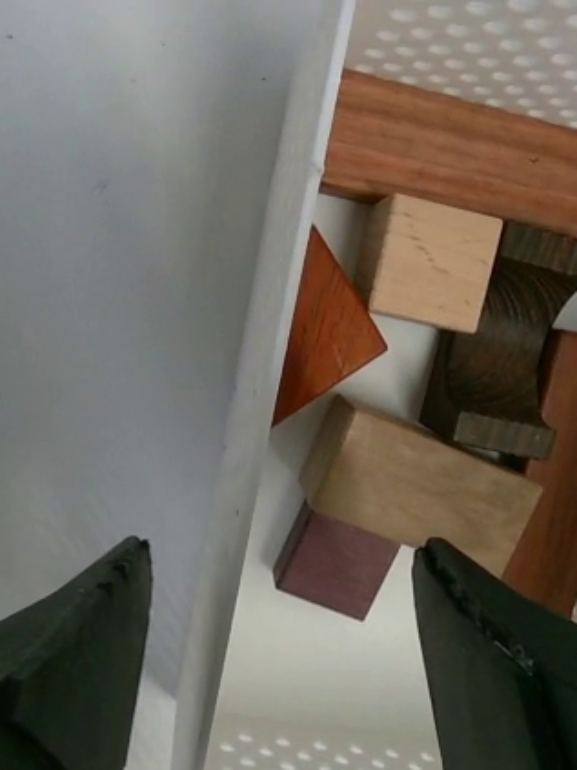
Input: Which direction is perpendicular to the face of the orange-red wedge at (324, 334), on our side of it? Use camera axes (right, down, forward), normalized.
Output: [0.13, 0.15, -0.98]
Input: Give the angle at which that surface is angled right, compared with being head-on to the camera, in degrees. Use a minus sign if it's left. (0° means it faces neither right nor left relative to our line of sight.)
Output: 11
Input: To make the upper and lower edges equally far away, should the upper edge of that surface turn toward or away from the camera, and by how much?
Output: turn it 5° away from the camera
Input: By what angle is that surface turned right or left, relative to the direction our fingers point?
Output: 9° right
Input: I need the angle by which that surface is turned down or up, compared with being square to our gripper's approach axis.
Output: 35° up
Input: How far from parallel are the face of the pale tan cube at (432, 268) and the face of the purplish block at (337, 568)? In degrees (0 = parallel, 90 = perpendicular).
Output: 6°
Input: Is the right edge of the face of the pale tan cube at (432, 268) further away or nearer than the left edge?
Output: further away
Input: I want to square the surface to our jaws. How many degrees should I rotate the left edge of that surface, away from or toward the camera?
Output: turn it 7° away from the camera
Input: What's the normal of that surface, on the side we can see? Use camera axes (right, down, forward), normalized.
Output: [0.12, 0.14, -0.98]
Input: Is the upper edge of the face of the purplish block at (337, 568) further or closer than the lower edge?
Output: closer
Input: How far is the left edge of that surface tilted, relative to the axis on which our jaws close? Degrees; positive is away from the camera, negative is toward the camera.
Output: -4
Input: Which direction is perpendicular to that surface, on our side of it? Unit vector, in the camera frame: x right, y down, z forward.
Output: [0.07, 0.23, -0.97]
